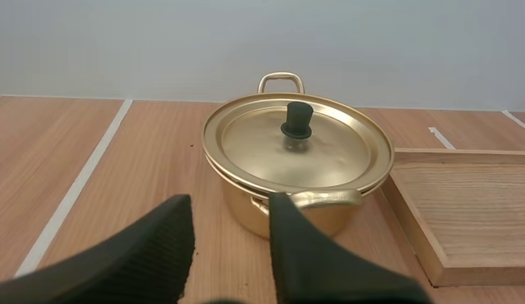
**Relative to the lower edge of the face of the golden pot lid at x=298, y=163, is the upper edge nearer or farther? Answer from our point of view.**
farther

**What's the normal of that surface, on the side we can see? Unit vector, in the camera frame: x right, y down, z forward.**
(0.07, -0.82, -0.57)

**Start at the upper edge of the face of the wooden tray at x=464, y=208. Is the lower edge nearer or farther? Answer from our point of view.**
nearer

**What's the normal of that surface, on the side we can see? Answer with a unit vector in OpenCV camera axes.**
(0.06, -0.81, -0.59)

